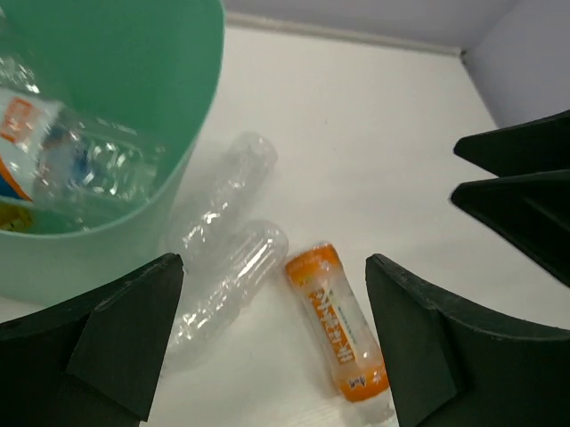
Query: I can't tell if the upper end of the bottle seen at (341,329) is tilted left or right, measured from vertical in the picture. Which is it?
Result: left
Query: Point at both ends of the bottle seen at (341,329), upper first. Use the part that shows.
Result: (307,249) and (381,423)
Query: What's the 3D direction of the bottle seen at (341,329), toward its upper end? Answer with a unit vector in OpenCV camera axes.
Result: (-0.38, -0.89, 0.26)
